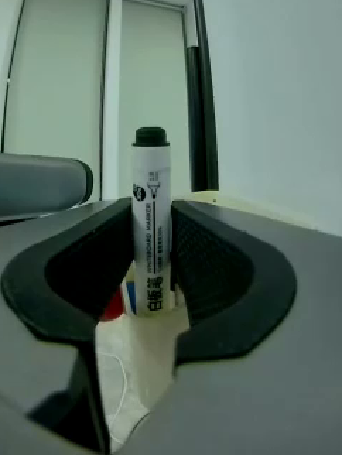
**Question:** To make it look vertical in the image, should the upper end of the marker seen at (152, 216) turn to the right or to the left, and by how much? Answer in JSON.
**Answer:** {"turn": "right", "degrees": 1}

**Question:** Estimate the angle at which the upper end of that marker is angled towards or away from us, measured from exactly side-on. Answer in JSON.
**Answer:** {"direction": "towards", "degrees": 28}

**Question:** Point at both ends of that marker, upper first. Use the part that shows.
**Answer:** (151, 127) and (153, 314)

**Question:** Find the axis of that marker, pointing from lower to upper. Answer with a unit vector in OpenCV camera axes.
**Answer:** x=0.00, y=-0.90, z=-0.44

